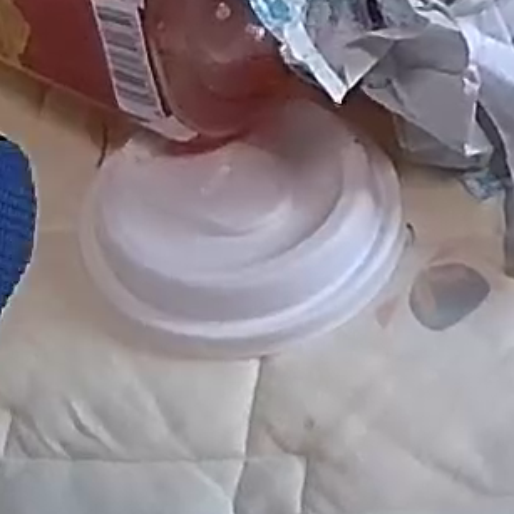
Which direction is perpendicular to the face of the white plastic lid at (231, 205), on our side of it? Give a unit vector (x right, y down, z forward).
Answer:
[-0.14, -0.56, -0.82]
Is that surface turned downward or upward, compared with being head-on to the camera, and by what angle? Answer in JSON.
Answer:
{"direction": "up", "degrees": 37}
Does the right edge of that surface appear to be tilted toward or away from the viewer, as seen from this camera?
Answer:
Toward
